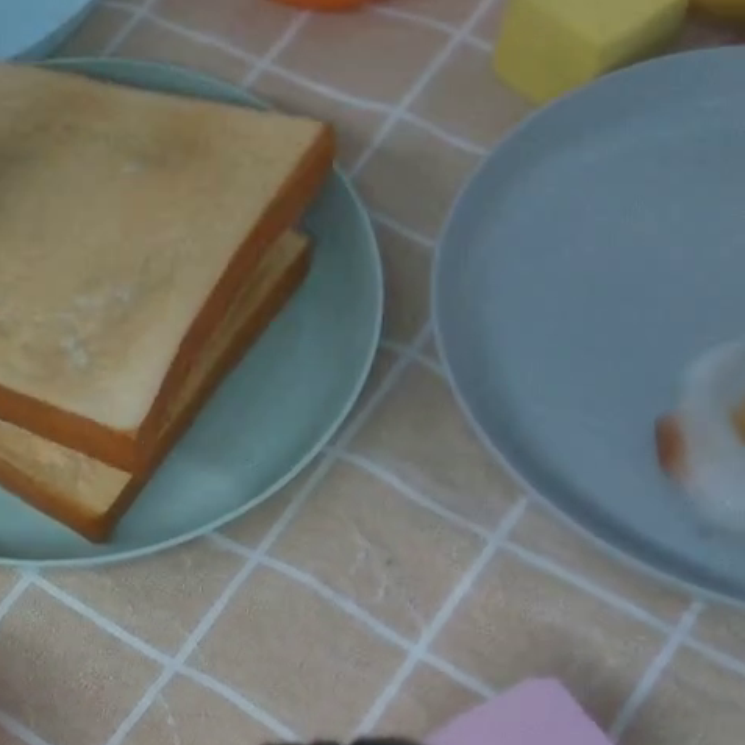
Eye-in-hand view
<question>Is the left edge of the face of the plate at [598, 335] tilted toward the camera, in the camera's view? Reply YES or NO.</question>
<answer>YES</answer>
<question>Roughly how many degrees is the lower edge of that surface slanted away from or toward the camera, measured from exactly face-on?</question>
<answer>35 deg toward</answer>
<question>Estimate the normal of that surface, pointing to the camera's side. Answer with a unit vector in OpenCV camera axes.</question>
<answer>x=0.14, y=-0.54, z=-0.83</answer>
